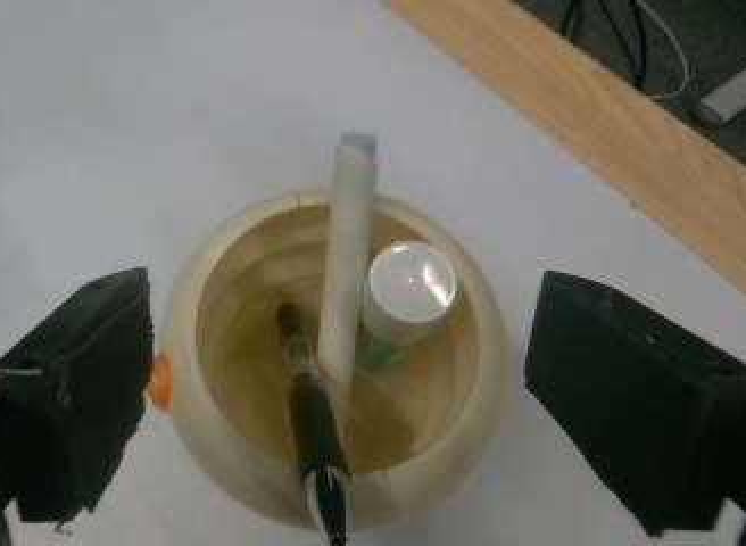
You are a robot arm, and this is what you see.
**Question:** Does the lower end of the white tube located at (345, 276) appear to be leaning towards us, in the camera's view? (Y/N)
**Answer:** N

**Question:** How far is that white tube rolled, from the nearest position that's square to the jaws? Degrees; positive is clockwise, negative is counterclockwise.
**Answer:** 2

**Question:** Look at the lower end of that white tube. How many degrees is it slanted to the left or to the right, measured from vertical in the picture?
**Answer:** to the left by 6 degrees

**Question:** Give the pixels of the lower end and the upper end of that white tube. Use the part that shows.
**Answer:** (329, 420) and (360, 132)

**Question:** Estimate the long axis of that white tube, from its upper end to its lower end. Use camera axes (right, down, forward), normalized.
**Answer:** (-0.12, 0.90, 0.41)

